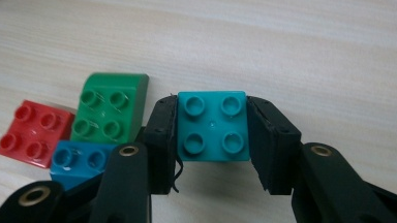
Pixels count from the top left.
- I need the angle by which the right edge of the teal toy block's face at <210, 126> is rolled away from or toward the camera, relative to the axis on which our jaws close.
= Toward by 2 degrees
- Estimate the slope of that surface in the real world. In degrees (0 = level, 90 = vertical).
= 5 degrees
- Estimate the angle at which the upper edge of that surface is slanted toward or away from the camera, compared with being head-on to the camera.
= Away by 8 degrees
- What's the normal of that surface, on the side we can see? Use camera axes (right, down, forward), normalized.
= (-0.01, -0.20, -0.98)
